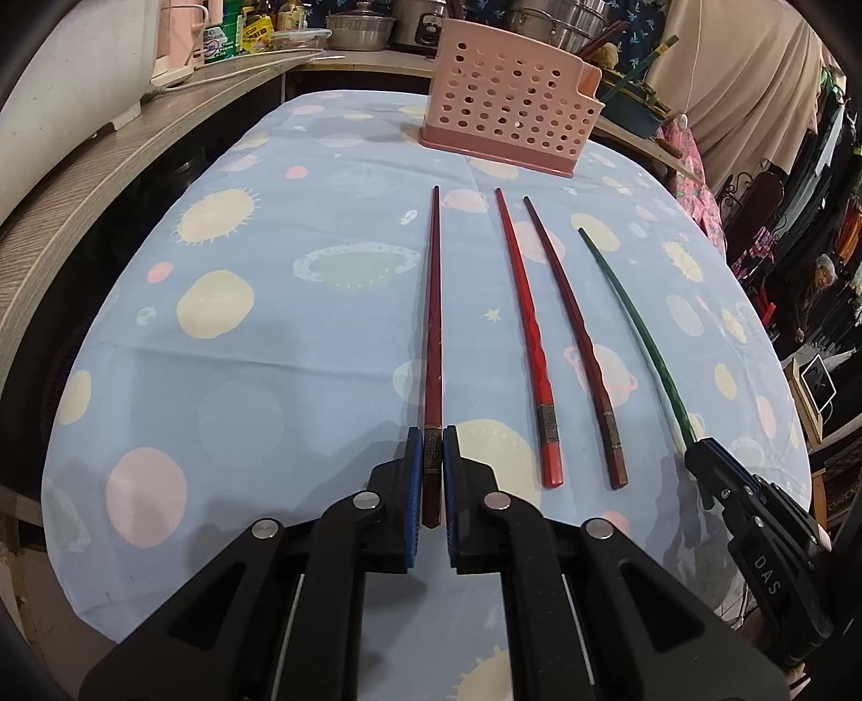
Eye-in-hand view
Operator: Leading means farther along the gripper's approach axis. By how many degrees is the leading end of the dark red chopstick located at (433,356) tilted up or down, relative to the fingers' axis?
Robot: up by 39 degrees
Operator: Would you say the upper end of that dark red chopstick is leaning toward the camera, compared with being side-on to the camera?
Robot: no
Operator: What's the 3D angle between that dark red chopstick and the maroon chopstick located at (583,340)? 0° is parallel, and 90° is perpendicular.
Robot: 4 degrees
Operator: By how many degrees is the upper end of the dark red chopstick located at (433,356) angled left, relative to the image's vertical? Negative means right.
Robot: -1
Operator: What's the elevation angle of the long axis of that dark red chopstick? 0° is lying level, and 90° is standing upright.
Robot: 3 degrees
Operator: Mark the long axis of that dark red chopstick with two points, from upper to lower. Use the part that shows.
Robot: (435,185) and (431,527)
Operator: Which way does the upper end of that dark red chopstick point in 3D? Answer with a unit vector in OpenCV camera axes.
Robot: (0.02, -0.81, 0.59)
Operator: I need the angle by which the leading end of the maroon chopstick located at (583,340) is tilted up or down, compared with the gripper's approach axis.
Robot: up by 42 degrees
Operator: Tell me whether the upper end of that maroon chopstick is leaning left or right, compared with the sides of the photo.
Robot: left
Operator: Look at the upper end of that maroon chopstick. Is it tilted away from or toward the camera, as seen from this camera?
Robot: away from the camera
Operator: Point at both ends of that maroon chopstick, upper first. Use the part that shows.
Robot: (525,197) and (620,488)
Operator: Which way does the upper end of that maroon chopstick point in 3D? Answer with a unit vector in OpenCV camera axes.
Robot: (-0.04, -0.84, 0.54)
